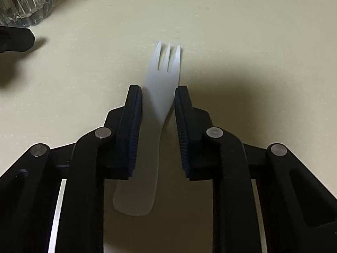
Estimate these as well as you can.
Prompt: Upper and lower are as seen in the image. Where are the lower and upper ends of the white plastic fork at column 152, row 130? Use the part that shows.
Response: column 135, row 216 and column 167, row 42

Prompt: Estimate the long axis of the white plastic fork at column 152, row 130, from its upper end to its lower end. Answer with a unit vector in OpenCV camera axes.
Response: x=-0.13, y=0.96, z=-0.26

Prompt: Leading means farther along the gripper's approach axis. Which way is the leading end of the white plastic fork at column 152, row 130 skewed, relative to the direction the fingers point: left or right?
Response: Right

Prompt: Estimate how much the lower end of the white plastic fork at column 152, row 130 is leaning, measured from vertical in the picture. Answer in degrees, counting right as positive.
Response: -10

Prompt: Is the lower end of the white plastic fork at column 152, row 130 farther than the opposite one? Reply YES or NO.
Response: NO

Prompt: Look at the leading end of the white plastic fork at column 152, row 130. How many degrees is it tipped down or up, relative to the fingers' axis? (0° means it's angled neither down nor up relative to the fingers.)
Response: Up by 37 deg

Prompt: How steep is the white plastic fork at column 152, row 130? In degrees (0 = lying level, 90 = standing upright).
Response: 1 deg

